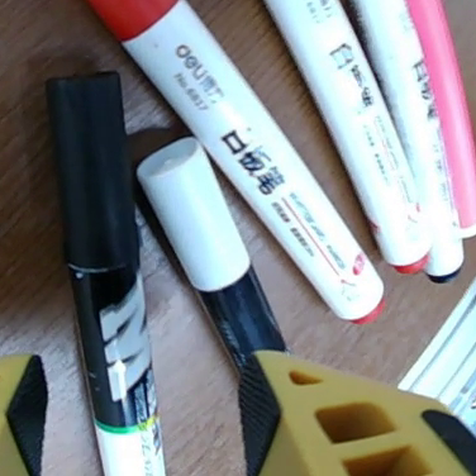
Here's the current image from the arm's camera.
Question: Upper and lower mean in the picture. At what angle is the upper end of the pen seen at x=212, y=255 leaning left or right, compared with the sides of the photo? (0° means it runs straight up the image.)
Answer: 24° left

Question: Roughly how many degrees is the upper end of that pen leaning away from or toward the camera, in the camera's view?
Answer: 33° toward

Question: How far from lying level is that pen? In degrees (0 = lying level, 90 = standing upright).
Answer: 0°

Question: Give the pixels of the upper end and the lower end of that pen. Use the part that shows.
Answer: x=165, y=146 and x=259, y=362

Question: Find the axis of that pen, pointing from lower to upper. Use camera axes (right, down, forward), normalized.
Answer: (-0.33, -0.80, -0.51)

